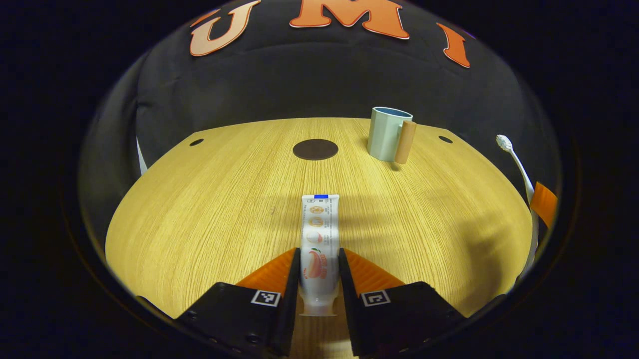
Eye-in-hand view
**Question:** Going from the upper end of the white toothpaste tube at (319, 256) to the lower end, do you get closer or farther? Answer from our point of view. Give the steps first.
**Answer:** Ends: lower (317, 316); upper (320, 194)
Axis, upper to lower (right, down, forward): (-0.02, 0.75, -0.67)
Result: closer

